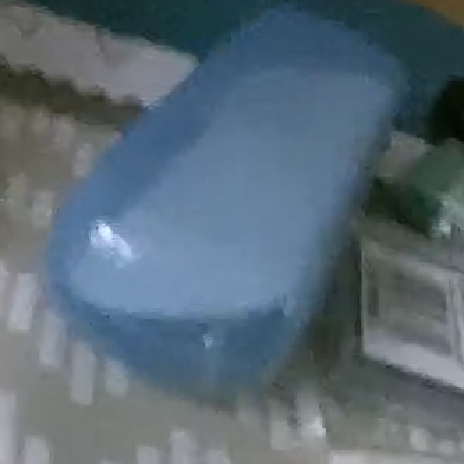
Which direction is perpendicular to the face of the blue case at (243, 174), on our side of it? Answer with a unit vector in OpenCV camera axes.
(0.41, -0.74, -0.53)

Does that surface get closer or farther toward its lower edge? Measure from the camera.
Closer

